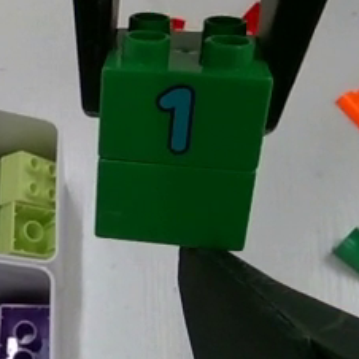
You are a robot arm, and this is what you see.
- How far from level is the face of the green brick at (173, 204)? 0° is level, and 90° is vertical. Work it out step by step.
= Normal (right, down, forward): [0.00, 0.45, -0.89]
Up: [0.11, -0.45, -0.89]
Result: 54°.
